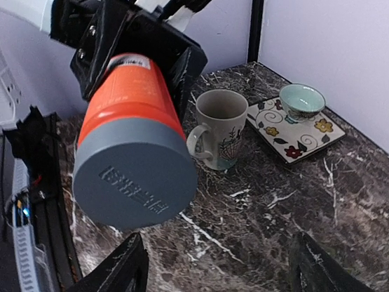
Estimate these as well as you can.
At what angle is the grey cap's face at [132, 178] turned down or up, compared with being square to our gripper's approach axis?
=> down by 7 deg
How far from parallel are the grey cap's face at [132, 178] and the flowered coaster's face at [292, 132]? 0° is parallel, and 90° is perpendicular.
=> 82 deg
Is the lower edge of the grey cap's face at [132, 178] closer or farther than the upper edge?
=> farther
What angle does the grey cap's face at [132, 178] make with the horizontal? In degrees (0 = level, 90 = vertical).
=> 81 deg
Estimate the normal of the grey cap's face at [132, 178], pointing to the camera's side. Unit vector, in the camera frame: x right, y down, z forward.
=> x=0.25, y=0.57, z=-0.78
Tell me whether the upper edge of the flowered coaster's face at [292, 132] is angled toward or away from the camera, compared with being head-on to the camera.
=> away
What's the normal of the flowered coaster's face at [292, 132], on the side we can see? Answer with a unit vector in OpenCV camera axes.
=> x=-0.03, y=-0.71, z=-0.71
